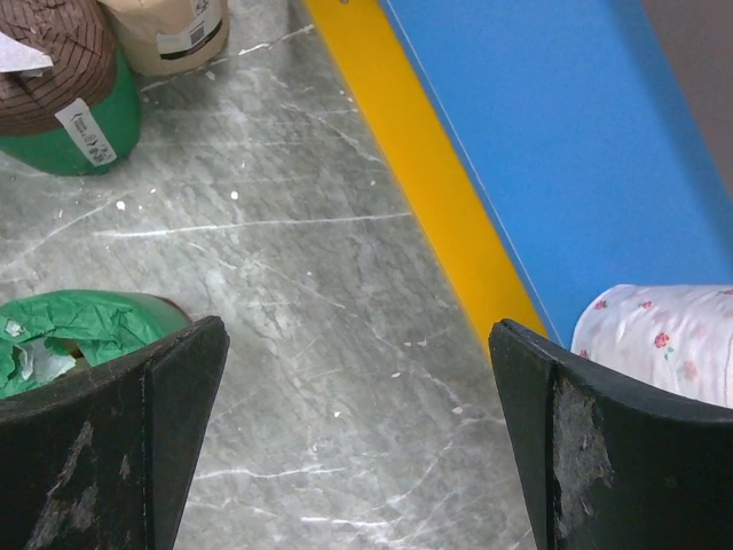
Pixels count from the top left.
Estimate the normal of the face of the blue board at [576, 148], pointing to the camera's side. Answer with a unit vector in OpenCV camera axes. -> (0.21, -0.02, -0.98)
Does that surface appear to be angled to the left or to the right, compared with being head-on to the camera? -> right
